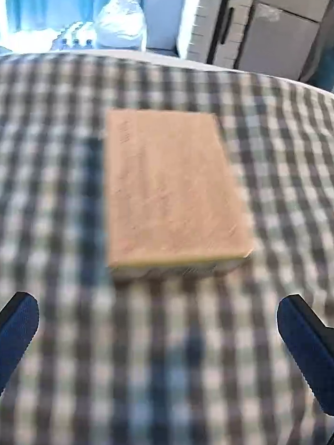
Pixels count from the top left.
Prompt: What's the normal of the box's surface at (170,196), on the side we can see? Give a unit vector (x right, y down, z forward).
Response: x=0.16, y=-0.43, z=-0.89

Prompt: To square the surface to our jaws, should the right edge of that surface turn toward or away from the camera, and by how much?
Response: turn it toward the camera by 7 deg

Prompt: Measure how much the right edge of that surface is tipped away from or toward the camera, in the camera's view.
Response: away by 11 deg

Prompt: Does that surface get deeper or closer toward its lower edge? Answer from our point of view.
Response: closer

